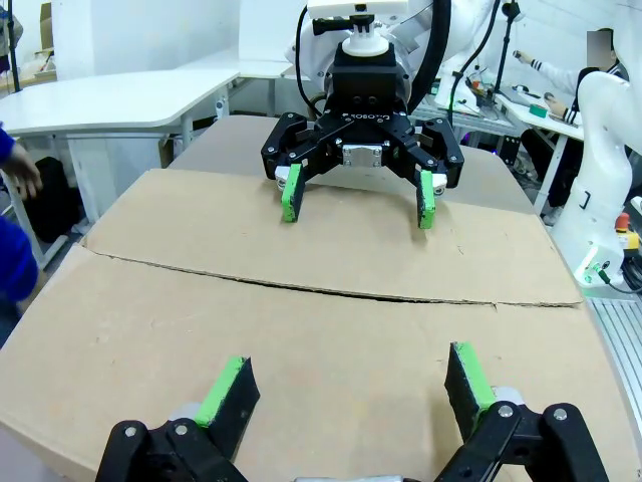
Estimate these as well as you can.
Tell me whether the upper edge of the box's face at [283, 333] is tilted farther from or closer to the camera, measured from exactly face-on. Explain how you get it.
Normal (right, down, forward): [0.08, -0.78, -0.62]
Result: Farther
